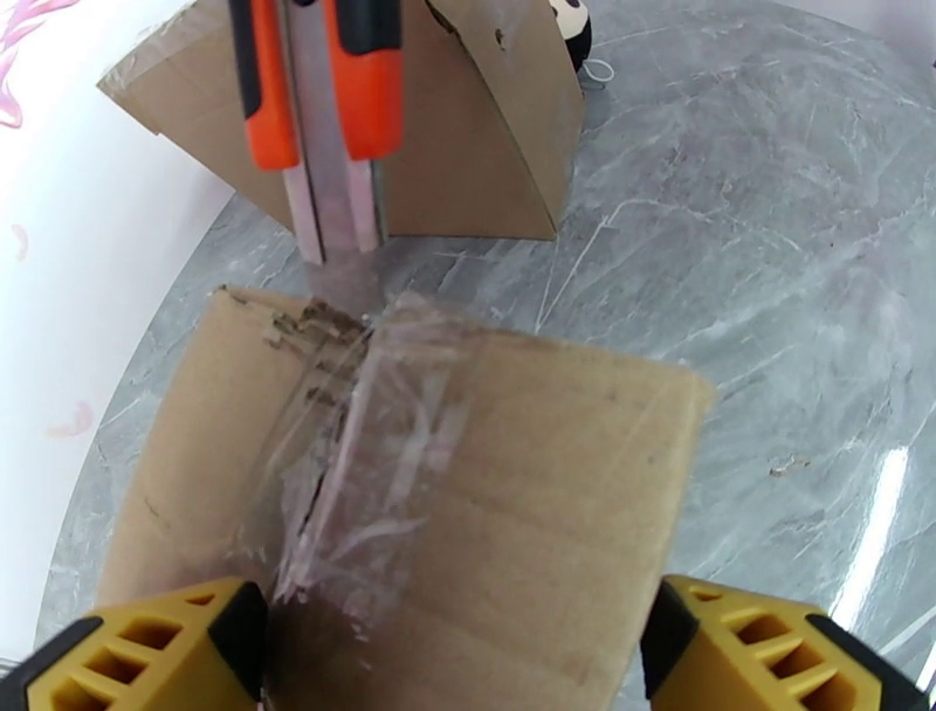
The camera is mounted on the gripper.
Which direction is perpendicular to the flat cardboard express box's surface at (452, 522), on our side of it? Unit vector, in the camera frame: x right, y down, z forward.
x=-0.34, y=-0.38, z=-0.86

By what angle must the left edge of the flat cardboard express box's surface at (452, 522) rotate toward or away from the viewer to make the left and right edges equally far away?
Turn it 22 degrees toward the viewer

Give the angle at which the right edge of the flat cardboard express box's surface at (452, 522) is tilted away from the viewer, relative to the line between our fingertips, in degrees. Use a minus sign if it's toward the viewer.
-22

